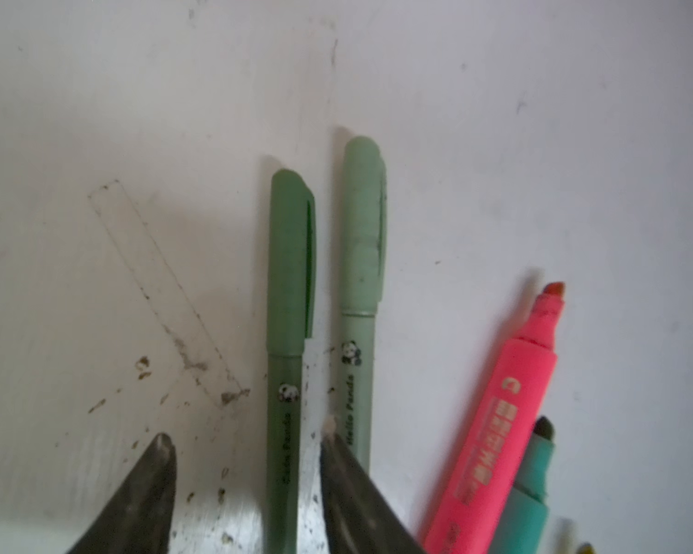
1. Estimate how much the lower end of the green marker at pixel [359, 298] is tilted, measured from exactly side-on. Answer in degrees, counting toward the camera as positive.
1
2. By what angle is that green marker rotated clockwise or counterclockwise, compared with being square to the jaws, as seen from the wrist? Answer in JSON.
{"direction": "clockwise", "degrees": 5}
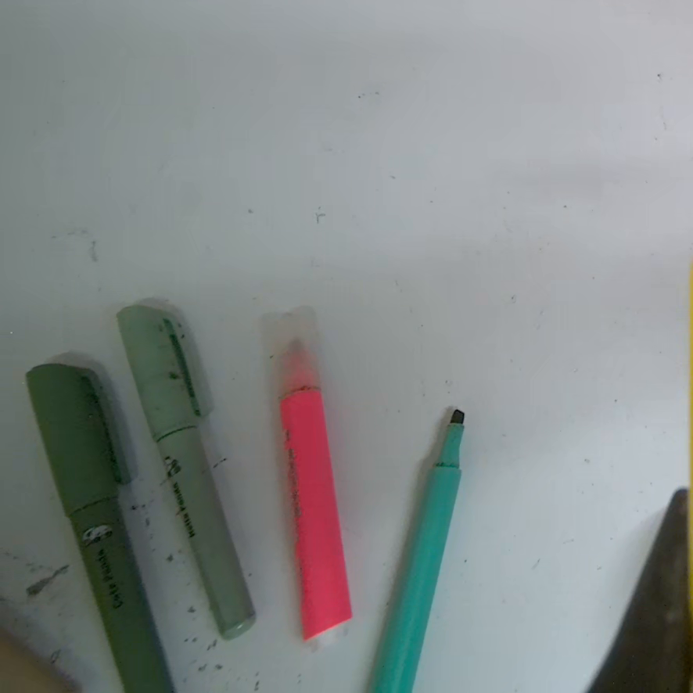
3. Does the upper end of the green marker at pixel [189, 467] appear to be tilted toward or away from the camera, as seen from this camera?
Away
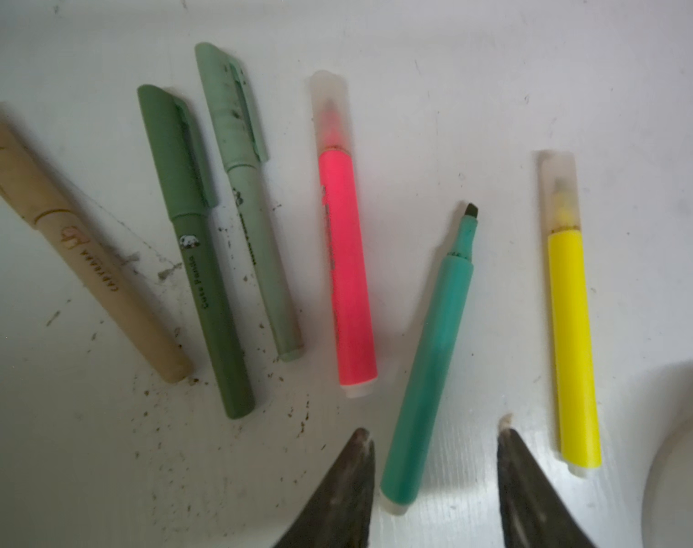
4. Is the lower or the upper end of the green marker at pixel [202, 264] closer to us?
Lower
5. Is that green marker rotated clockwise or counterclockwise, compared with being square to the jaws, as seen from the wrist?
Counterclockwise
